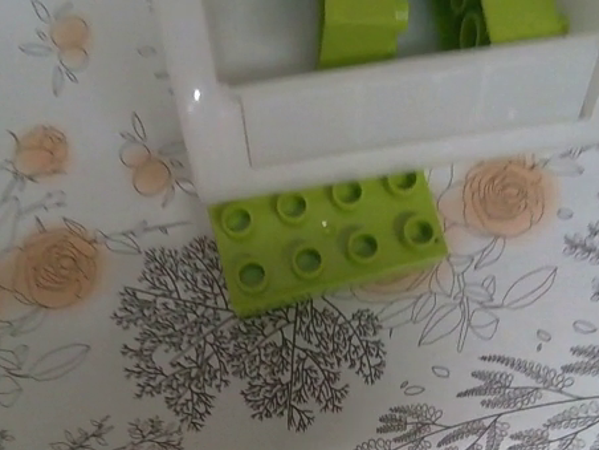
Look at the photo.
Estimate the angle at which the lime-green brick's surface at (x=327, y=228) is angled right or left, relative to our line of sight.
6 deg right
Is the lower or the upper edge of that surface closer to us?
lower
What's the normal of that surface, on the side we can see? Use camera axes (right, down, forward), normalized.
(0.06, -0.26, -0.96)
